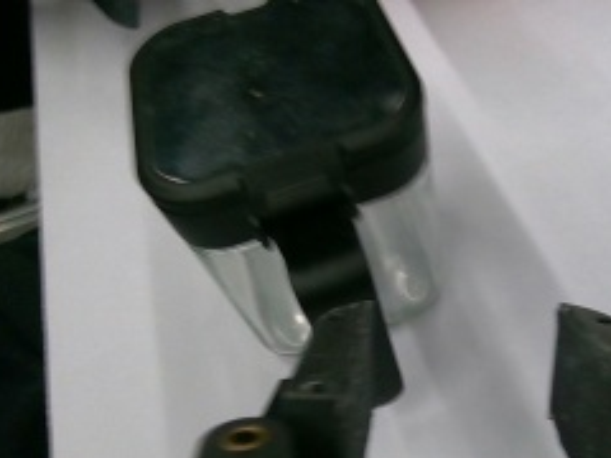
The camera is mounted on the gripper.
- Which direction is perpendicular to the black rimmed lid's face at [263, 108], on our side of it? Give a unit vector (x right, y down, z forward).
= x=-0.28, y=-0.60, z=-0.75
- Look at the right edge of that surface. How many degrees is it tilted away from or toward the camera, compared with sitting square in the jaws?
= 8 deg toward the camera
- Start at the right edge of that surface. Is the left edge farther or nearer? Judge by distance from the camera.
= Farther
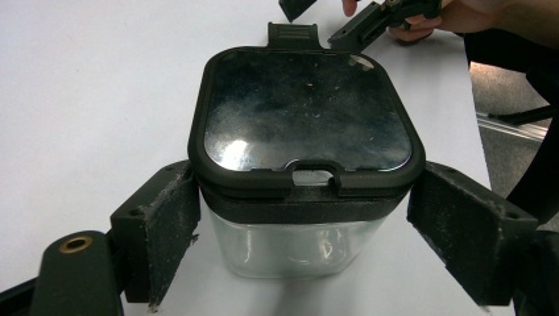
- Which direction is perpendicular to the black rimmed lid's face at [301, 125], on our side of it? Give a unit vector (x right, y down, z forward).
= x=0.05, y=-0.60, z=-0.80
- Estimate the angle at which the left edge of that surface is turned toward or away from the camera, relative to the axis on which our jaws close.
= 3 deg toward the camera
